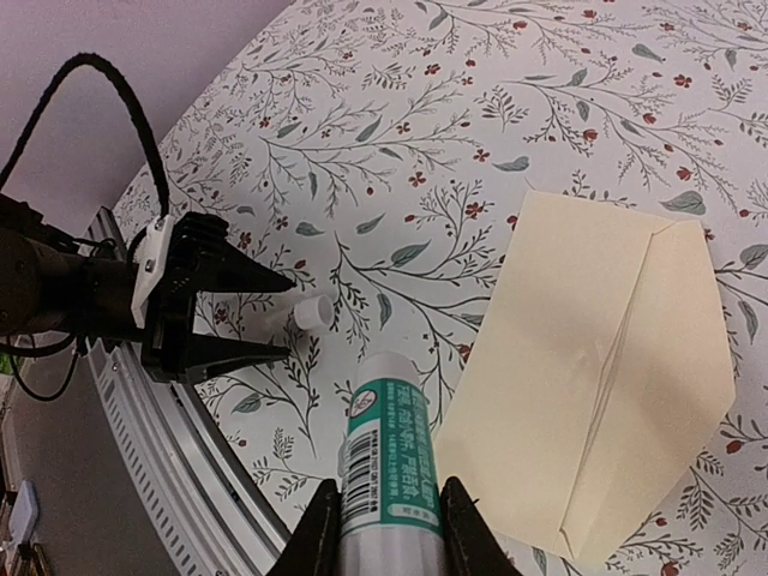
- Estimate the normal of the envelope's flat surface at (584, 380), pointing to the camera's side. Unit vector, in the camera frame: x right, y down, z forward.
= (-0.40, -0.35, -0.85)
